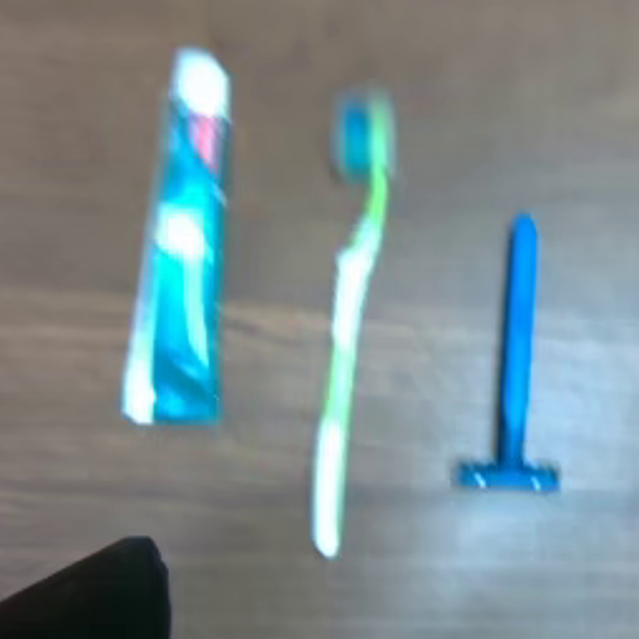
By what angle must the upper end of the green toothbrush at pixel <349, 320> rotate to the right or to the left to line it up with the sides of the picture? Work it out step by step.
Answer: Ends: upper <382, 91>; lower <317, 557>
Result: turn it 8 degrees to the left
